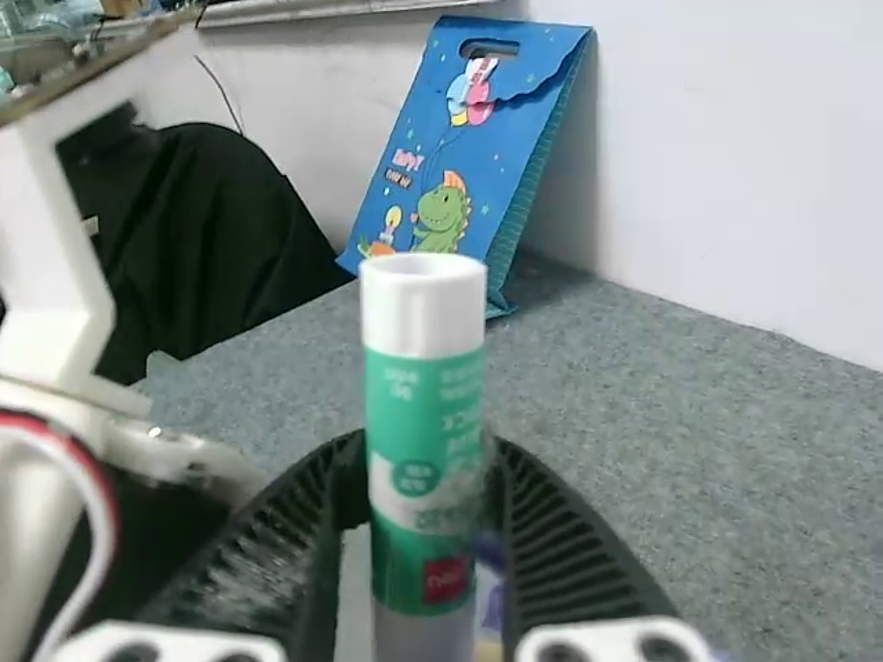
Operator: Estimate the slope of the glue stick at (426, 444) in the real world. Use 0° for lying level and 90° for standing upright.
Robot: 75 deg
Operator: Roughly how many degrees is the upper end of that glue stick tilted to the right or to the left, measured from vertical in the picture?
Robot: 1 deg right
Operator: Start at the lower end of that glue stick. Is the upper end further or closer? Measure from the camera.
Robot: closer
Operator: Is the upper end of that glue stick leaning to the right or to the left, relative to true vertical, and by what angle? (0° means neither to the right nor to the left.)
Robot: 13 deg right
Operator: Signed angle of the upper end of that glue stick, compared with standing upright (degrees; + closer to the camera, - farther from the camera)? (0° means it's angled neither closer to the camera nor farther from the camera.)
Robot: -7
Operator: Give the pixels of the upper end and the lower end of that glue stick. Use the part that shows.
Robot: (431, 253) and (420, 661)
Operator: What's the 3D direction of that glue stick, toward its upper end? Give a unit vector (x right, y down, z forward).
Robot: x=0.03, y=-0.91, z=-0.41
